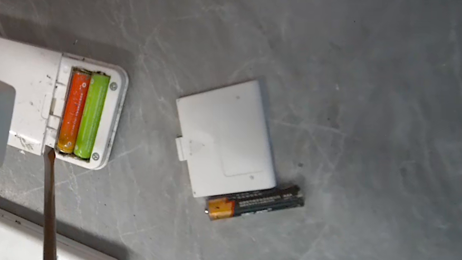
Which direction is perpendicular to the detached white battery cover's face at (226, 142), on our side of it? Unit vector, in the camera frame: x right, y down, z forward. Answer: [0.05, 0.07, -1.00]
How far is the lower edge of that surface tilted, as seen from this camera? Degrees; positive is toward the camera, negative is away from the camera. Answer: -6
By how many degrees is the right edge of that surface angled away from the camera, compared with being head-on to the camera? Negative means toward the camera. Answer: 2
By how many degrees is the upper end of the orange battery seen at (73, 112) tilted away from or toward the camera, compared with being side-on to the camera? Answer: 5 deg toward
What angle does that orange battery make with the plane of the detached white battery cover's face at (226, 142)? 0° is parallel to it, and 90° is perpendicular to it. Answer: 2 deg
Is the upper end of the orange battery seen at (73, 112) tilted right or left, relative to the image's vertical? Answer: Right
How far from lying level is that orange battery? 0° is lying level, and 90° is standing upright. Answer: 0 deg
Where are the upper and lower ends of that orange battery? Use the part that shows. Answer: (83, 70) and (63, 152)
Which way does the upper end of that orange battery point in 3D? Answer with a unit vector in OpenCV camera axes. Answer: [0.29, -0.96, -0.02]
